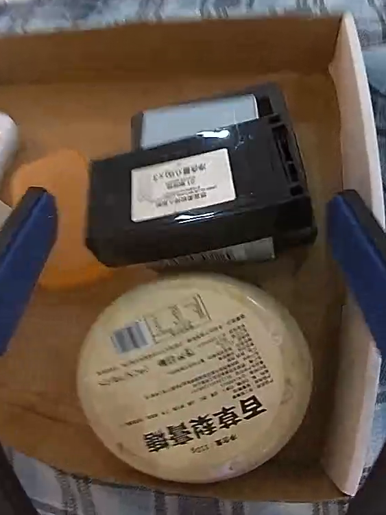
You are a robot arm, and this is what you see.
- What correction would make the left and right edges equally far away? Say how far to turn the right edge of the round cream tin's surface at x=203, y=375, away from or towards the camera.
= turn it away from the camera by 10 degrees
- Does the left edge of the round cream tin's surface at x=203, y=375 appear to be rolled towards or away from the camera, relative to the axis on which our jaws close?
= away
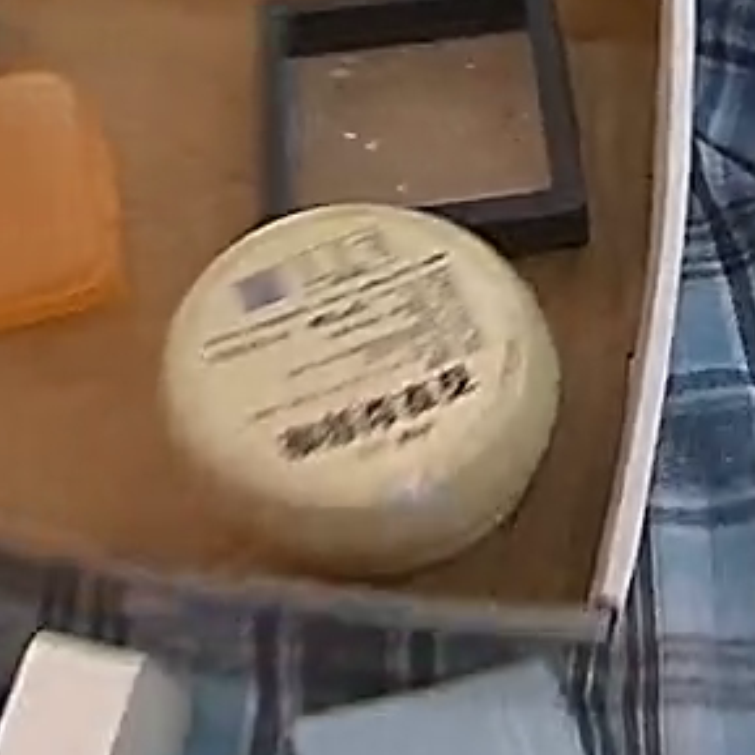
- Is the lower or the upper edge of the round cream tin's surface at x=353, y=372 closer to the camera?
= lower
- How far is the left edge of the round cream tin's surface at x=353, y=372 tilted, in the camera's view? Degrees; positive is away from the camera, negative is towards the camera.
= 7
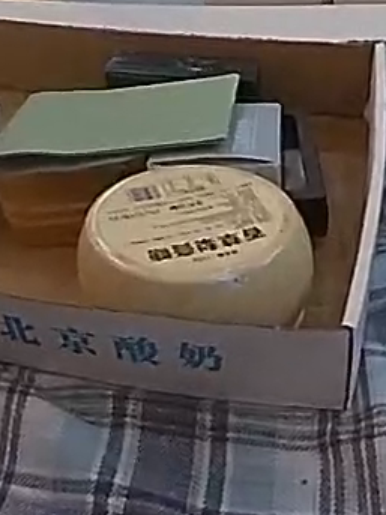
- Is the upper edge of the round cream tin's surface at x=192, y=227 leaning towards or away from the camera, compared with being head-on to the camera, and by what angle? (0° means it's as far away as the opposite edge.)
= away by 51 degrees
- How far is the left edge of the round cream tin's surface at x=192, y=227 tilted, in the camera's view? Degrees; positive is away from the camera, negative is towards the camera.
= 4
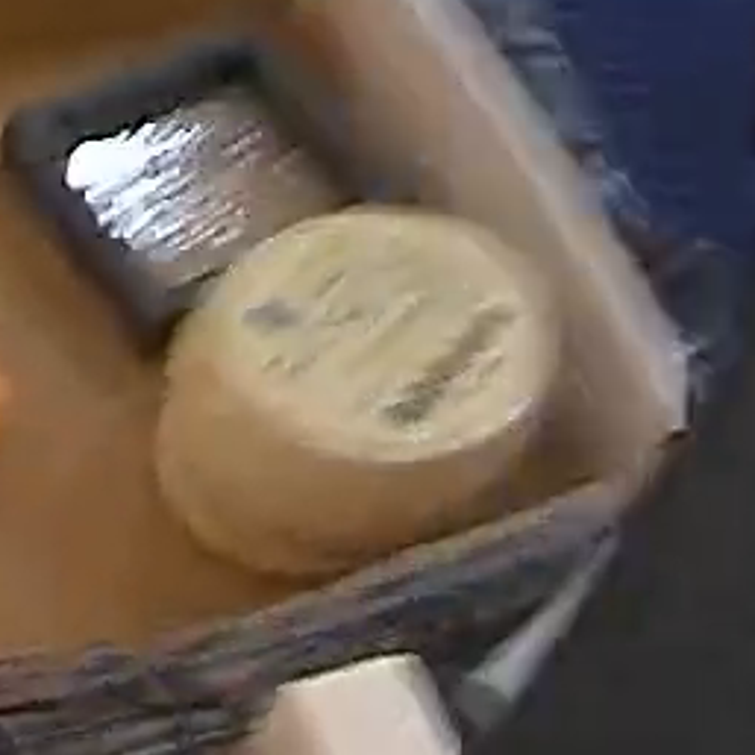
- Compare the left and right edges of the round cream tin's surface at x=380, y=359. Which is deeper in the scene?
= right
